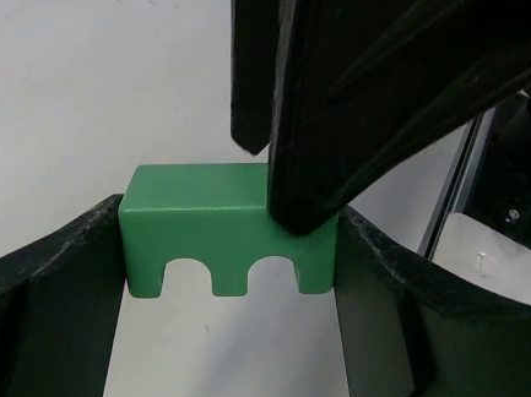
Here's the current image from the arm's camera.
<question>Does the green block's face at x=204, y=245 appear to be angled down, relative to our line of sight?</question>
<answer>yes</answer>
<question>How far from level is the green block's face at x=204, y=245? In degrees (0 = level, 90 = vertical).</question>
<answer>59 degrees</answer>
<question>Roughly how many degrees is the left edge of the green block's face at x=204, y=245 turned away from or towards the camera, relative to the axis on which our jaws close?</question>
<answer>towards by 3 degrees</answer>
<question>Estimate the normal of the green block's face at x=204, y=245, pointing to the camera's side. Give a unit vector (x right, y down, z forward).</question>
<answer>[0.07, 0.41, -0.91]</answer>
